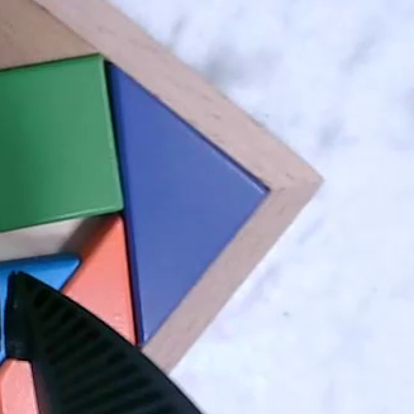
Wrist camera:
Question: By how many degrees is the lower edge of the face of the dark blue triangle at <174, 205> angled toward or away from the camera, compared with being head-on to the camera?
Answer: 9 degrees away.

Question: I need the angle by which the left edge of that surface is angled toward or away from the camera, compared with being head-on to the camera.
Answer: 21 degrees toward.

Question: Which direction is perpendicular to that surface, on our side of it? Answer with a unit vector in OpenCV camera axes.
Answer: [0.40, 0.16, -0.90]

